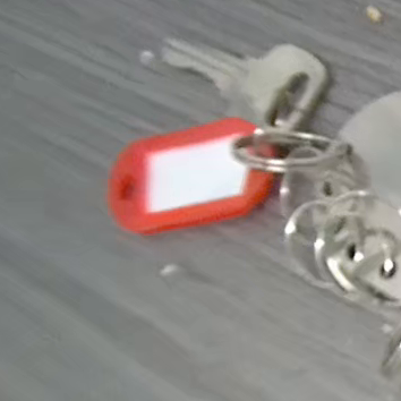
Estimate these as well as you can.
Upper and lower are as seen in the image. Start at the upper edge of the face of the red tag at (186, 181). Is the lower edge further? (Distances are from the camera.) No.
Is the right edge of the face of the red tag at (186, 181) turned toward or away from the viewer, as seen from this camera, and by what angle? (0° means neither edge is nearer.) 53° toward the viewer.
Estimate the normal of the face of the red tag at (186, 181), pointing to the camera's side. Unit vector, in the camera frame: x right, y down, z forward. (-0.76, -0.29, -0.59)
